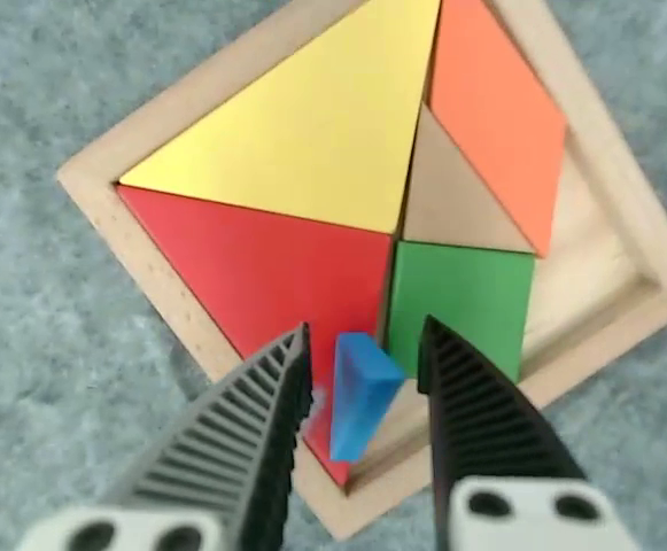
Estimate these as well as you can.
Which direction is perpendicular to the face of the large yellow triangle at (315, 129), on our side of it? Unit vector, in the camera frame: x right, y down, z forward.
x=-0.02, y=0.13, z=-0.99

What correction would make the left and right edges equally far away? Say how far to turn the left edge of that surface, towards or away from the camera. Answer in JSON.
{"turn": "towards", "degrees": 3}

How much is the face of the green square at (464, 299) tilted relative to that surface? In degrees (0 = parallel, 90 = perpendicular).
1 deg.

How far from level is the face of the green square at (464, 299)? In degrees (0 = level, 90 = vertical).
2 deg.

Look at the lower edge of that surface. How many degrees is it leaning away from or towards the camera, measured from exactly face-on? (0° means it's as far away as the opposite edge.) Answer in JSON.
{"direction": "away", "degrees": 11}

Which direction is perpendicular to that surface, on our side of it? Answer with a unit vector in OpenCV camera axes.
x=-0.01, y=0.14, z=-0.99

